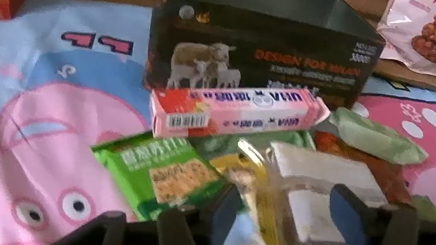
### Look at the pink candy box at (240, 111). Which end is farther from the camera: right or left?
the right end

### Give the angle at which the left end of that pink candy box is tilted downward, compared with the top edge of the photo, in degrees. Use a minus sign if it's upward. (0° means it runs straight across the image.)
2

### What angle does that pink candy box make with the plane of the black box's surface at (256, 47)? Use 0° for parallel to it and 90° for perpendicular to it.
8°

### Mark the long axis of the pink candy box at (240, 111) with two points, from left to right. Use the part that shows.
(151, 115) and (329, 109)

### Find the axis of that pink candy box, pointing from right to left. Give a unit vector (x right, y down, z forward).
(-0.96, 0.04, -0.28)

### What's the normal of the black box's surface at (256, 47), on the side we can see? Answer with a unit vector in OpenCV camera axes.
(0.10, 0.64, -0.76)

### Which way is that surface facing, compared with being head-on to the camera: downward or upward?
downward

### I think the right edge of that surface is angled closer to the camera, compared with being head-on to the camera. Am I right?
no

